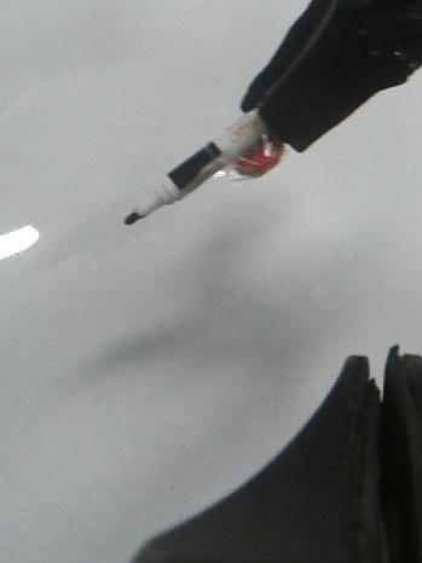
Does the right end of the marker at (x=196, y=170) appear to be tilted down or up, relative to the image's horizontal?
up
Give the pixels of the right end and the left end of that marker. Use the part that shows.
(x=264, y=119) and (x=125, y=223)
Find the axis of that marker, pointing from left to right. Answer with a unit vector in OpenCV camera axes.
x=0.77, y=-0.62, z=-0.16
